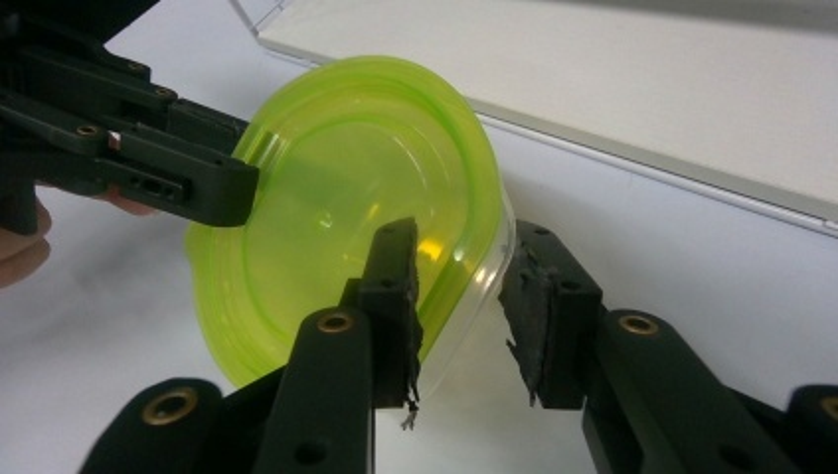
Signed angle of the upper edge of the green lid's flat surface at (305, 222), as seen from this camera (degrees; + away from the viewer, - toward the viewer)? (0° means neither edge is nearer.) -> 6
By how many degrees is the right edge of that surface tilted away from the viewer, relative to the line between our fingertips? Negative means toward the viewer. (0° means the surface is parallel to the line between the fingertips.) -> -11
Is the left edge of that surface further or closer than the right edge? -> Further.
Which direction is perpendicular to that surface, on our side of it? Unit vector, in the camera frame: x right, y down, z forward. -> (-0.18, -0.06, -0.98)
